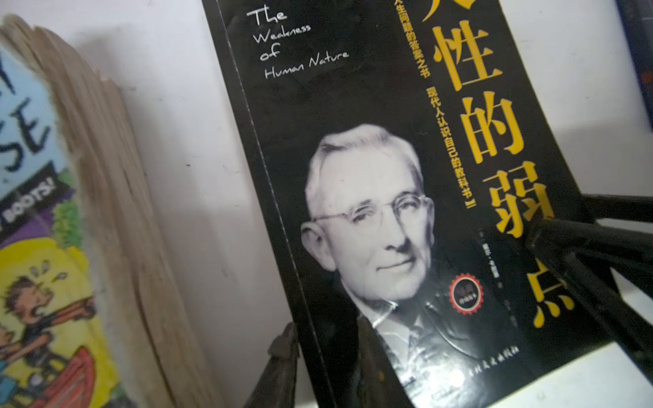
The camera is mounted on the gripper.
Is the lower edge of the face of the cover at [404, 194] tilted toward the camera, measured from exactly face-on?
Yes
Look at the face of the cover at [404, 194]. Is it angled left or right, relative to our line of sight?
Right
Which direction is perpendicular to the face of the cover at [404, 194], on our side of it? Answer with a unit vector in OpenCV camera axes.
[0.10, -0.13, -0.99]
